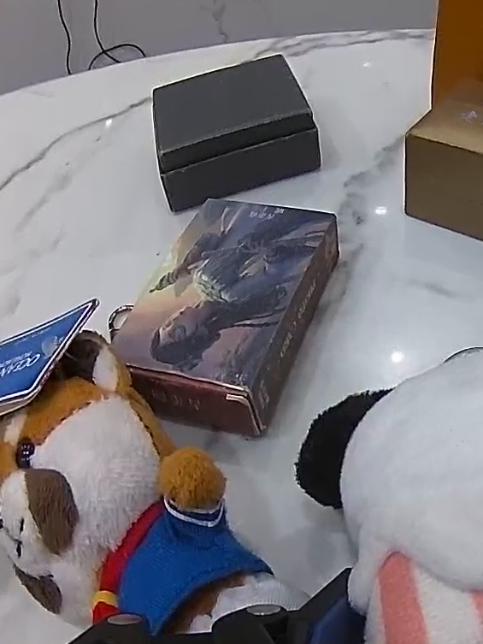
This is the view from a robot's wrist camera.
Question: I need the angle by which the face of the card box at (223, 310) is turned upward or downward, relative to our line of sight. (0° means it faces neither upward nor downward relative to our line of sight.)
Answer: 44° up

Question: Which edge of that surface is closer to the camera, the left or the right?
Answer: Right

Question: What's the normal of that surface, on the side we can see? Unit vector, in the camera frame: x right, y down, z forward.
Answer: [-0.18, -0.67, -0.72]

